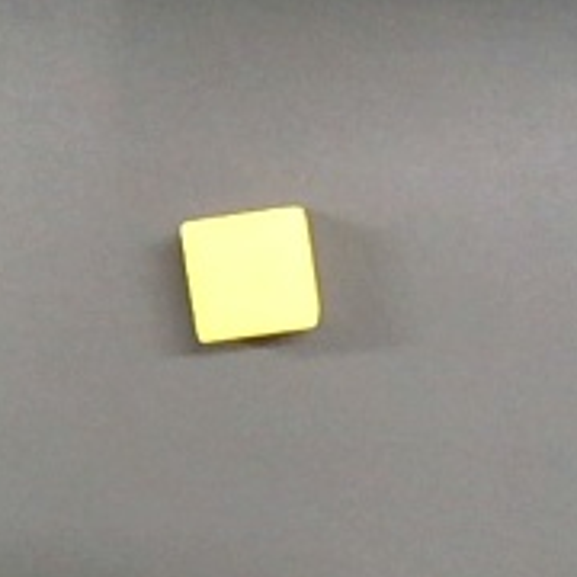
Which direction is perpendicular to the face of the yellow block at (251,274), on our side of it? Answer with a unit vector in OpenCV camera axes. [0.00, -0.03, -1.00]
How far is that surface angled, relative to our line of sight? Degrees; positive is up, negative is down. 2
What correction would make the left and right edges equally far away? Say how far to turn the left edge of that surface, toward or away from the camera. turn it 2 degrees toward the camera
